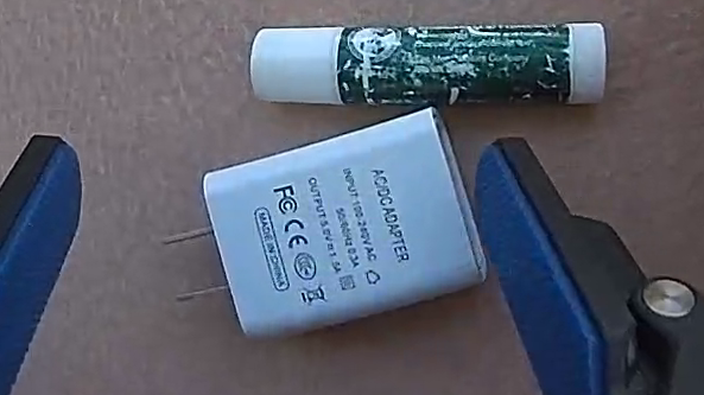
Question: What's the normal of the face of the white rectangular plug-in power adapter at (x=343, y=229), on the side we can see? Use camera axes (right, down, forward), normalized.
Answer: x=-0.21, y=0.07, z=-0.98

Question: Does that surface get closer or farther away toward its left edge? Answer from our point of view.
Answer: Farther away

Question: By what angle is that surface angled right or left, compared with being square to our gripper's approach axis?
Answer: Left by 21°

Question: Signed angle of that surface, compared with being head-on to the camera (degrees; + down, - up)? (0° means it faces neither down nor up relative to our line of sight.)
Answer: 7

